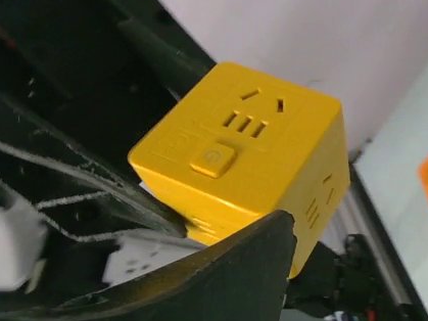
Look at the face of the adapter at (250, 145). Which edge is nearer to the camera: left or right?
the right edge
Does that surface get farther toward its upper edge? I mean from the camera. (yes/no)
yes
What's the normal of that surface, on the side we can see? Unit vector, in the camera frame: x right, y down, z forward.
[-0.28, -0.56, -0.78]
